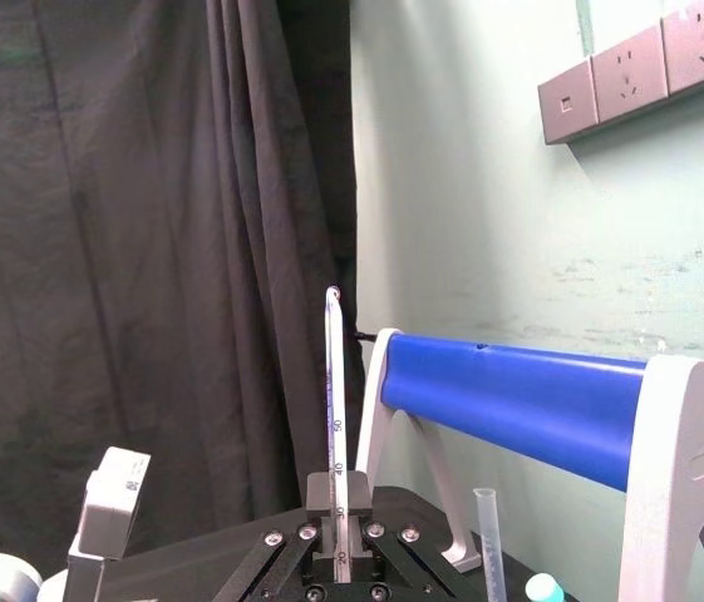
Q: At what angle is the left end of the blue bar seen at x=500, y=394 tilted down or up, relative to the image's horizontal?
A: Up by 17 deg.
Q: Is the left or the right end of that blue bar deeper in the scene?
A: Left.
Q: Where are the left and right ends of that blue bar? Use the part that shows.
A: x=385, y=359 and x=638, y=436
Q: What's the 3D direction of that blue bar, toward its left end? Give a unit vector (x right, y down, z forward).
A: (-0.43, -0.04, 0.90)
